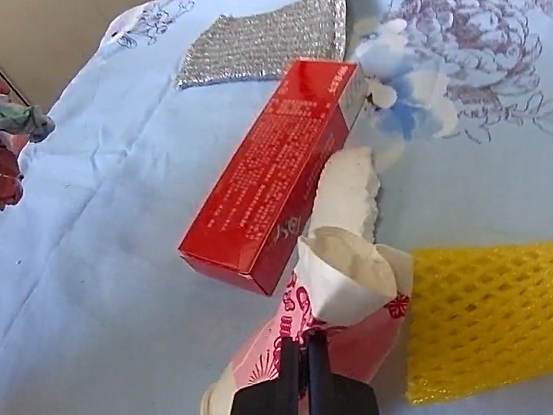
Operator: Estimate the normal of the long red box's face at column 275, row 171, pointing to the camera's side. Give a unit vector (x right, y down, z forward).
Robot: x=-0.30, y=-0.56, z=-0.77
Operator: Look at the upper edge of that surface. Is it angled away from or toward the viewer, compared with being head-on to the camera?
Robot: Away
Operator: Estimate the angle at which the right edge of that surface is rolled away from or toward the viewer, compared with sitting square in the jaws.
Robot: 15 deg toward
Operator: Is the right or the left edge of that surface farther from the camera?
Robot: Left
